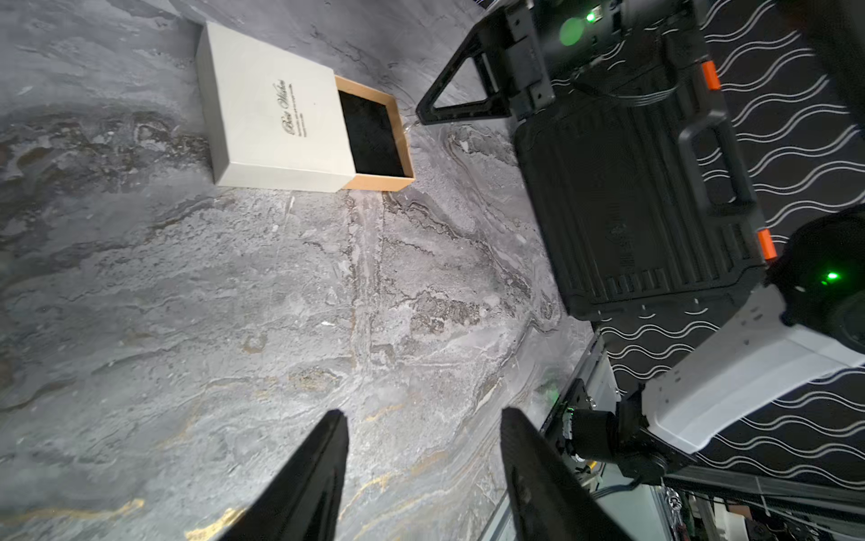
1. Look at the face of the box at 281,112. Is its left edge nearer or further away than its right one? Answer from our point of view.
nearer
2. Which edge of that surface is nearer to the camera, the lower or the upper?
lower
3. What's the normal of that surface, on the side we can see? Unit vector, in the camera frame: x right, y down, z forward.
x=0.69, y=-0.22, z=-0.69
